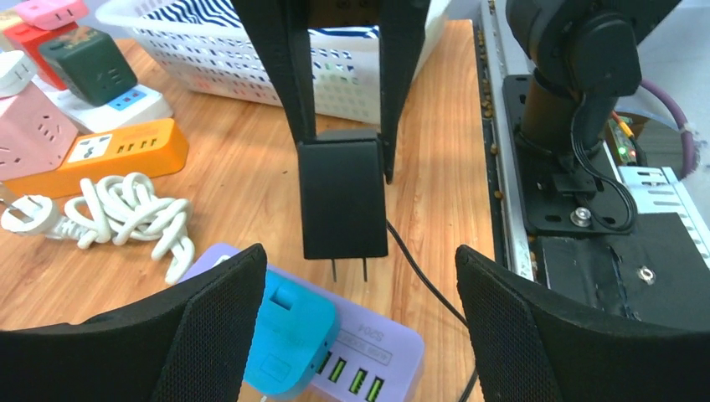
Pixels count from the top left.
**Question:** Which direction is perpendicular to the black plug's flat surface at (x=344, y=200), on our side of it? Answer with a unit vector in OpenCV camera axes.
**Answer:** x=-0.06, y=0.20, z=-0.98

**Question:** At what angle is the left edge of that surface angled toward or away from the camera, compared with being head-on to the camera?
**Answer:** Away by 5 deg.

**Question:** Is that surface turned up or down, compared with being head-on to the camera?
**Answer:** Down.

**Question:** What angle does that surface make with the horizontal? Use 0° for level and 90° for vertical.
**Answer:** 52 deg.

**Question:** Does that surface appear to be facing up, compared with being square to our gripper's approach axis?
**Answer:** Yes.

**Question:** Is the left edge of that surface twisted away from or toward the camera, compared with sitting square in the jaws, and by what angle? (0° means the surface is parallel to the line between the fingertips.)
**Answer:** Away by 2 deg.

